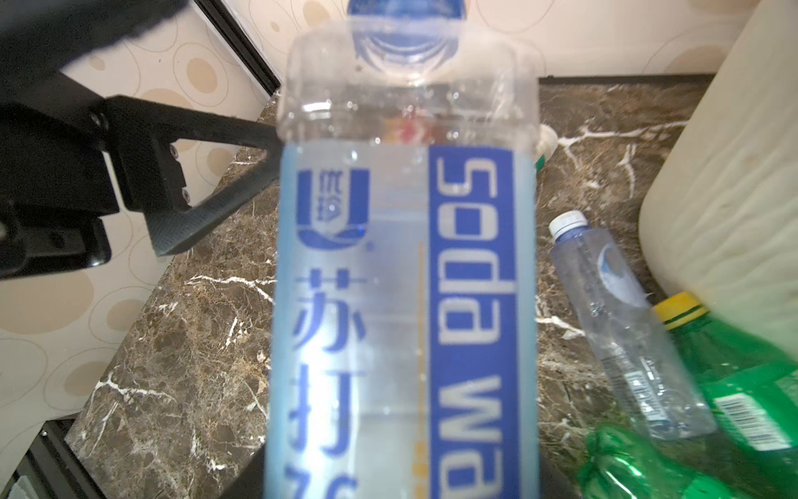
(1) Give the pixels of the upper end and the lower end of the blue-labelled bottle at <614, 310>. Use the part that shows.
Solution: <565, 212> and <679, 439>
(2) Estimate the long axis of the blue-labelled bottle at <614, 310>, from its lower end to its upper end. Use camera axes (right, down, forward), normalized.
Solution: (-0.16, -0.87, 0.46)
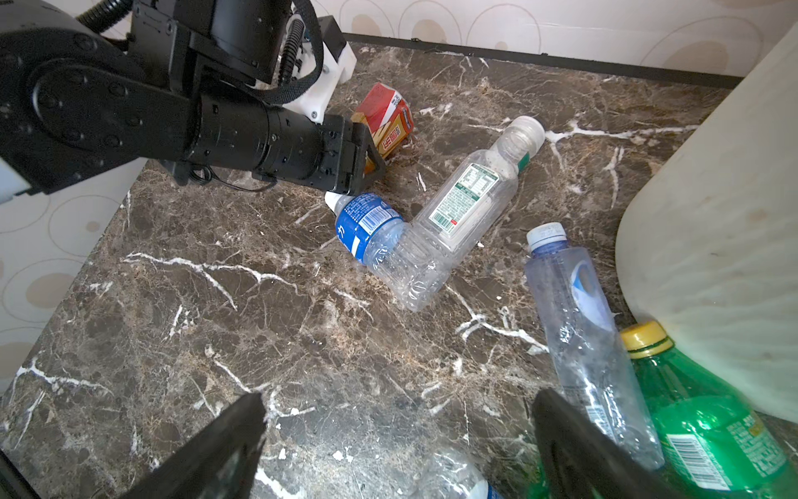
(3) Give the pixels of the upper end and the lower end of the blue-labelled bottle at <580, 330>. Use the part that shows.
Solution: <539, 226> and <636, 470>
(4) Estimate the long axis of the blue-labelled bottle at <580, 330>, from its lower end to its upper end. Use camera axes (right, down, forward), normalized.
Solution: (-0.20, -0.92, 0.35)
